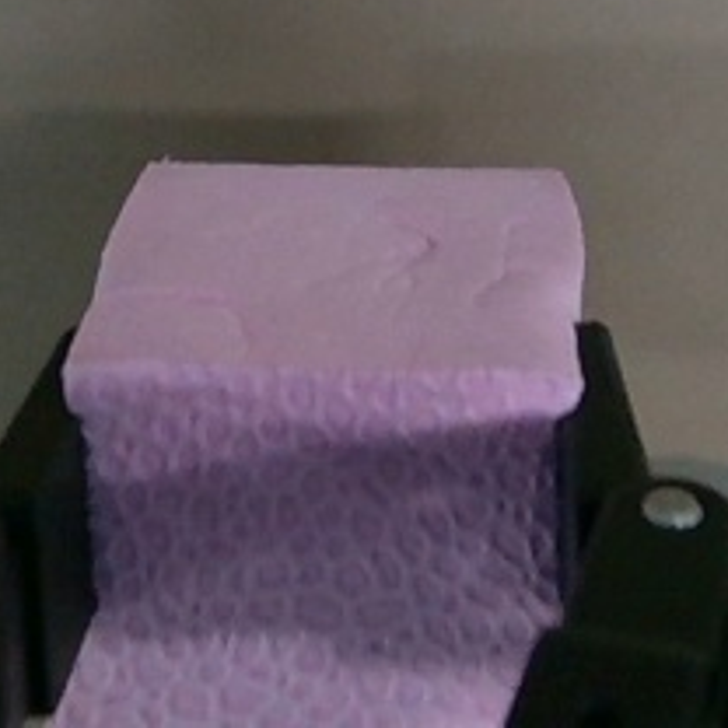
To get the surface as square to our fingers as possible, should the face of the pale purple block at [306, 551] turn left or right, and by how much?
turn it right by 5°
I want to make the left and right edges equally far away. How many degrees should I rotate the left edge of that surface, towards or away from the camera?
turn it towards the camera by 10°
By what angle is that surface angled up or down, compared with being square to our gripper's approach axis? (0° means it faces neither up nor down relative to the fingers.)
down by 4°
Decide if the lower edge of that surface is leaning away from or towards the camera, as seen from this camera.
away from the camera
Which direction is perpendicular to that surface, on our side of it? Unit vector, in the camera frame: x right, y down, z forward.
x=-0.11, y=0.49, z=-0.86
